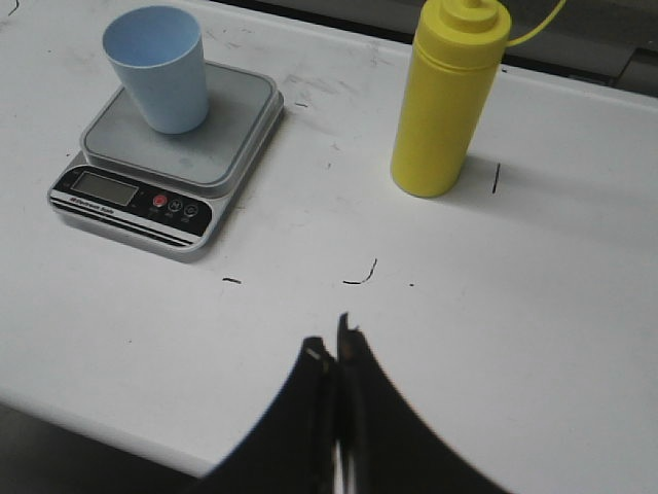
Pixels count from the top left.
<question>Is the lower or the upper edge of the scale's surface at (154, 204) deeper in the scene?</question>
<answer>the upper edge</answer>
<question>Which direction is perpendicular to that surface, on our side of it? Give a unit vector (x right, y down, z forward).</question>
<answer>(-0.01, -0.42, -0.91)</answer>
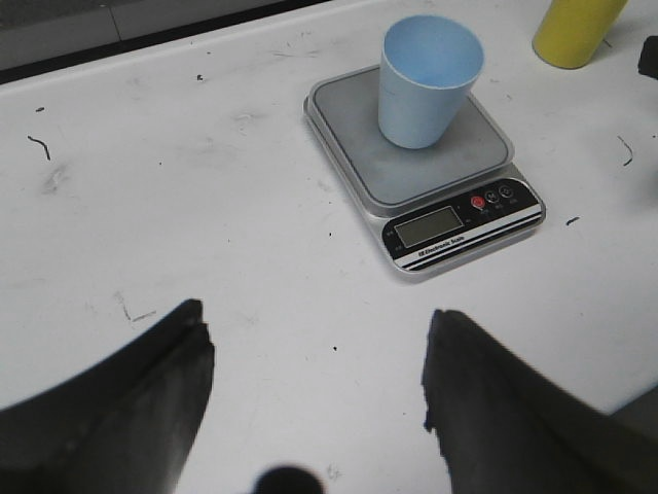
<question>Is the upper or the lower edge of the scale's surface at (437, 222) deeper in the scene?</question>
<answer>the upper edge</answer>
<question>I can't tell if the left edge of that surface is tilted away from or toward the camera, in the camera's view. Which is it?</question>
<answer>toward the camera</answer>
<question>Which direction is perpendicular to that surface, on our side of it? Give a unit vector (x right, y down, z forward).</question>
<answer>(0.13, -0.38, -0.92)</answer>
